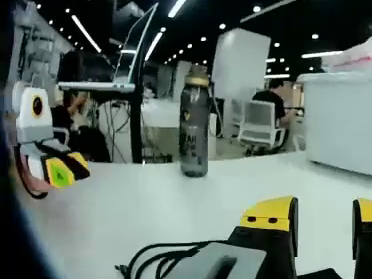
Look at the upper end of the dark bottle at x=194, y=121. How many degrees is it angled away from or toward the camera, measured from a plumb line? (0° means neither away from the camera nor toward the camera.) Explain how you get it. Ends: upper x=199, y=65; lower x=195, y=176
Axis, lower to upper (right, down, forward): x=0.03, y=-0.99, z=-0.12
Up: x=0.02, y=-0.98, z=-0.20
Result: 4 degrees away.
